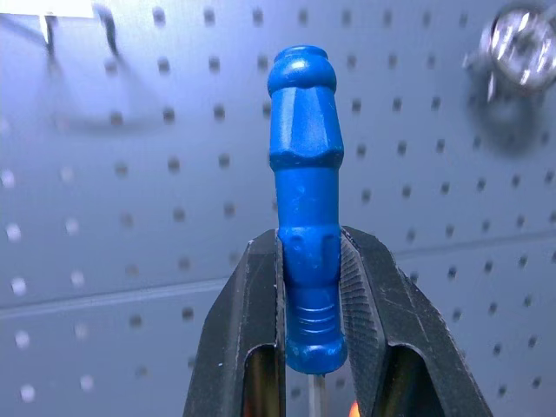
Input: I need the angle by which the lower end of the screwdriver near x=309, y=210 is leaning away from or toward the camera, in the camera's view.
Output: away from the camera by 2 degrees
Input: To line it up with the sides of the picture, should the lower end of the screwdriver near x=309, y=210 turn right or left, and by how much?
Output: turn it left by 3 degrees
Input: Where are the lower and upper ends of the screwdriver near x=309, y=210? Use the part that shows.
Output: x=318, y=374 and x=300, y=45
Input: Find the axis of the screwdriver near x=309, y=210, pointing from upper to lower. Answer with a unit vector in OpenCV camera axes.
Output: (0.05, 1.00, 0.02)
